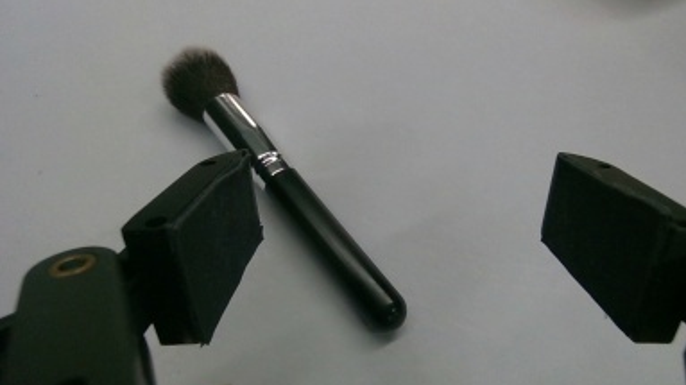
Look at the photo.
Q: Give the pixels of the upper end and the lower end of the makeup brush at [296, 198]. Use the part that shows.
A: [177, 54] and [401, 324]
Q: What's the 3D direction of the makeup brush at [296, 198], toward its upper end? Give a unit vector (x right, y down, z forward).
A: [-0.62, -0.70, 0.35]
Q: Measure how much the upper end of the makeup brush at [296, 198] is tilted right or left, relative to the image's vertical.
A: 40° left
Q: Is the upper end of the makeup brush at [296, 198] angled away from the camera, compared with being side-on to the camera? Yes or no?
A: yes
